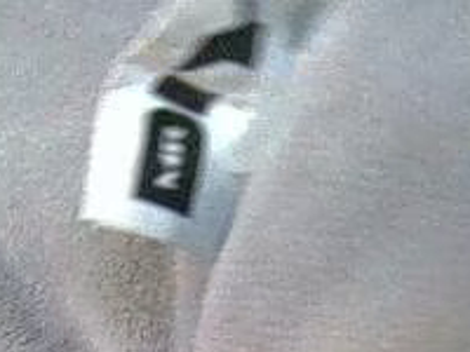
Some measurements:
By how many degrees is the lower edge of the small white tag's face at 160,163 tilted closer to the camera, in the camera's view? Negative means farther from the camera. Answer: -6
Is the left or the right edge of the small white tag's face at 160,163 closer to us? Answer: The right edge
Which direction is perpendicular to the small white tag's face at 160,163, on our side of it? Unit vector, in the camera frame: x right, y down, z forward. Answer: (-0.61, 0.08, -0.79)
